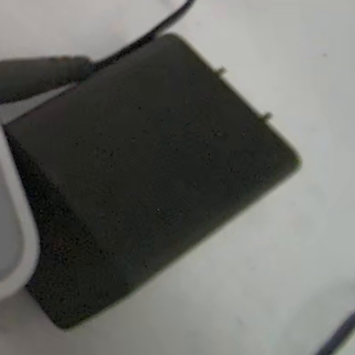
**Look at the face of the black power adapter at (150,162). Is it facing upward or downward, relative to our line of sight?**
up

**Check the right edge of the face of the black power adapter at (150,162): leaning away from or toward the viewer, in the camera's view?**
away

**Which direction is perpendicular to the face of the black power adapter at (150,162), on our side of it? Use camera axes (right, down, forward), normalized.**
(0.59, -0.41, -0.69)

